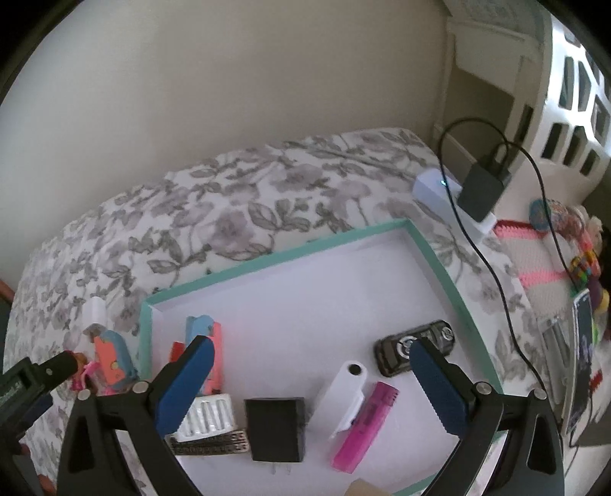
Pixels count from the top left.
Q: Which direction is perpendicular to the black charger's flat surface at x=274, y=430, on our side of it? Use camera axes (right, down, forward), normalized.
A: [-0.11, -0.49, -0.87]
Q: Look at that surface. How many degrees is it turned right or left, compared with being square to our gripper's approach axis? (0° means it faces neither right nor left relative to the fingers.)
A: 7 degrees left
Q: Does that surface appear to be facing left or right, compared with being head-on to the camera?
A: left
